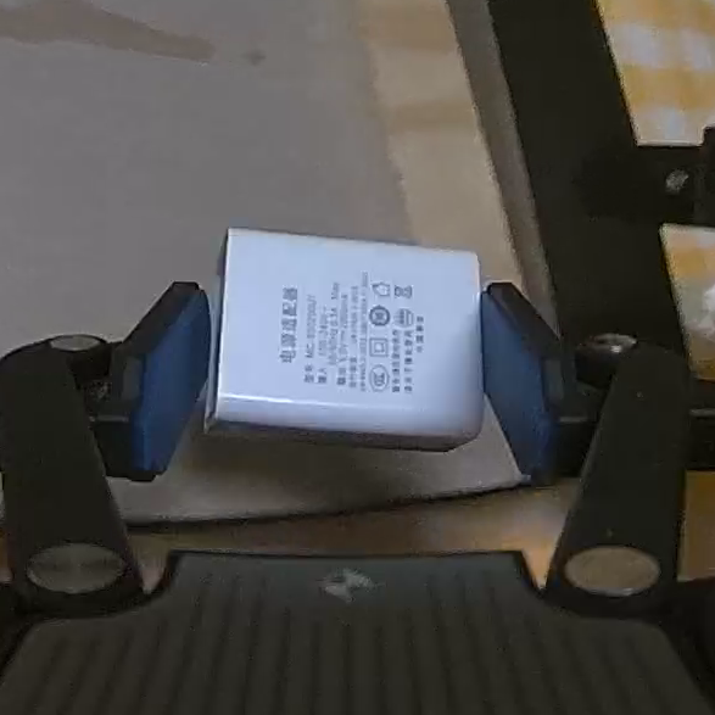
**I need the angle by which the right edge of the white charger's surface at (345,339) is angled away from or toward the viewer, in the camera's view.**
8° away.

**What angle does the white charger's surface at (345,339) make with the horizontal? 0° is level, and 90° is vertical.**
20°.

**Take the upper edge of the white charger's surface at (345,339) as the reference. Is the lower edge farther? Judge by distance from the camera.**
No.

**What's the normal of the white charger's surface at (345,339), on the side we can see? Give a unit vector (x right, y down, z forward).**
x=0.14, y=-0.29, z=-0.95

